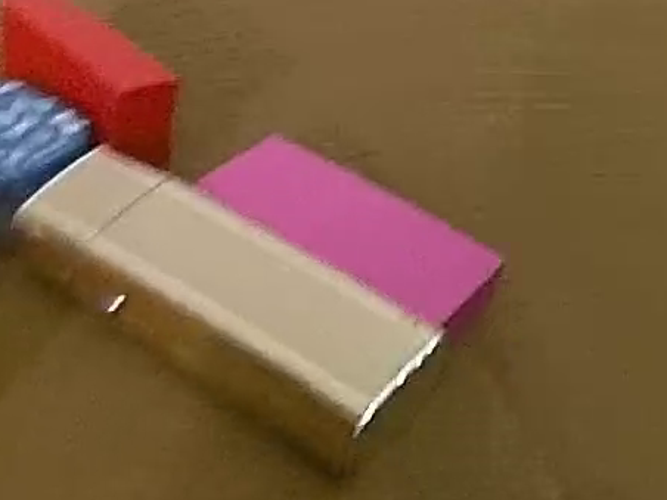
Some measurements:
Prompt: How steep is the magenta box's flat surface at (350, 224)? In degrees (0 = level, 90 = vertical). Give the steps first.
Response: Normal (right, down, forward): x=0.19, y=-0.72, z=-0.67
Up: x=0.14, y=-0.74, z=-0.66
Result: 3 degrees

